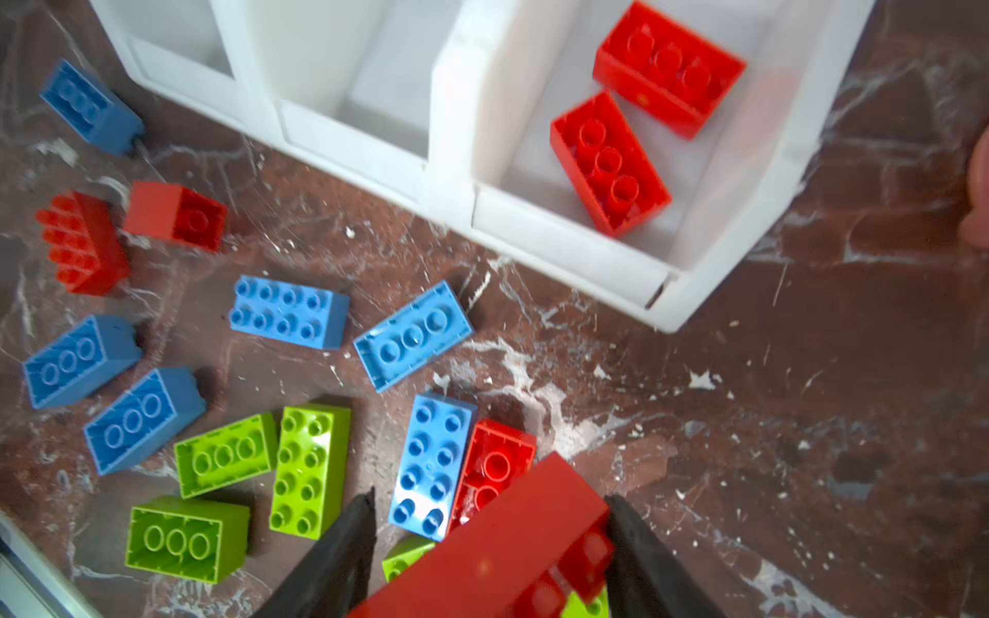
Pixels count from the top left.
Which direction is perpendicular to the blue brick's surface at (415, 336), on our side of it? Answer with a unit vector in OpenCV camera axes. (-0.14, -0.08, -0.99)
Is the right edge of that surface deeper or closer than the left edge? Closer
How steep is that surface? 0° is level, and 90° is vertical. 1°
